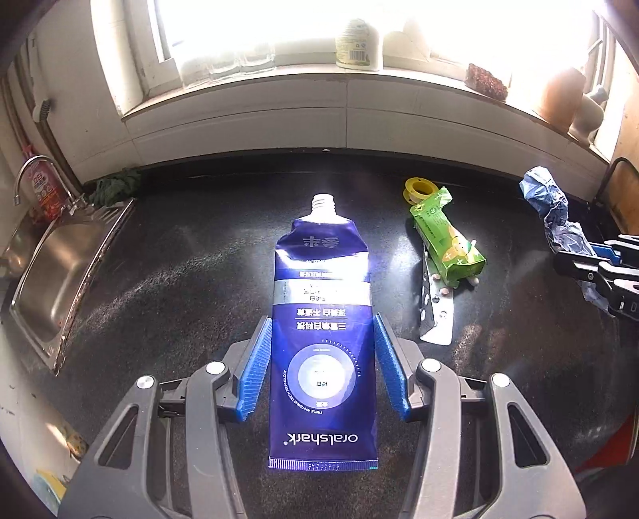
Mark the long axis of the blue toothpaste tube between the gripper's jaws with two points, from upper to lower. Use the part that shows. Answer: (x=327, y=194) and (x=320, y=471)
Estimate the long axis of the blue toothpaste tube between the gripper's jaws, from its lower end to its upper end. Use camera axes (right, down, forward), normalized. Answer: [0.03, -0.91, 0.40]
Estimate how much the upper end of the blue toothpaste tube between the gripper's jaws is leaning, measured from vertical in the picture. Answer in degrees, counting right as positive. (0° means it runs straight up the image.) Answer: 1
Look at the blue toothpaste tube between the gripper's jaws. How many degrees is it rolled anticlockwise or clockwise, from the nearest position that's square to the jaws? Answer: clockwise by 2°
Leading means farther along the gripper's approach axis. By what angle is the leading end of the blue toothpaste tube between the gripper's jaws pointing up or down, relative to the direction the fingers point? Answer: up by 51°
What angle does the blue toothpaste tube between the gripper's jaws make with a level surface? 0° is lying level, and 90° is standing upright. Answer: 12°
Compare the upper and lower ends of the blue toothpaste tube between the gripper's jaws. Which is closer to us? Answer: lower
